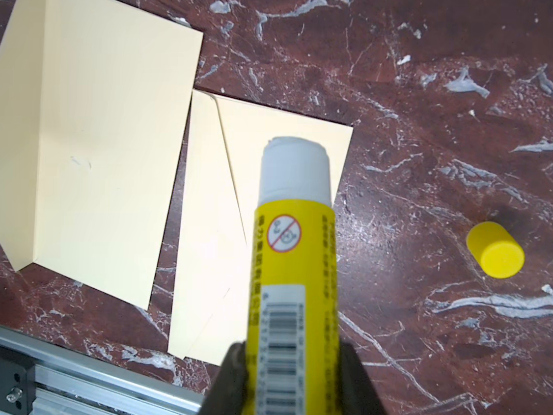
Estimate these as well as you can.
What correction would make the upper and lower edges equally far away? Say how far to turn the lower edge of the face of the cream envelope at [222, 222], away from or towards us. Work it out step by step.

Normal (right, down, forward): x=-0.18, y=0.40, z=-0.90
Result: Turn it towards us by 27°.

